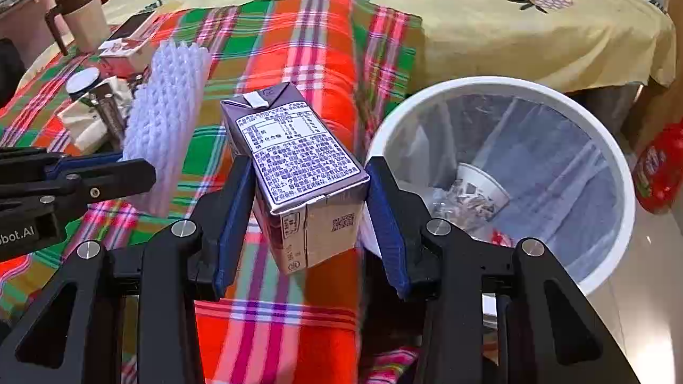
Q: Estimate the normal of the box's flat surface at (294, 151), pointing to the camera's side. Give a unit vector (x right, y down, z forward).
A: (0.09, -0.61, -0.79)
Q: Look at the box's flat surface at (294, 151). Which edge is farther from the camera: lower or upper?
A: the upper edge
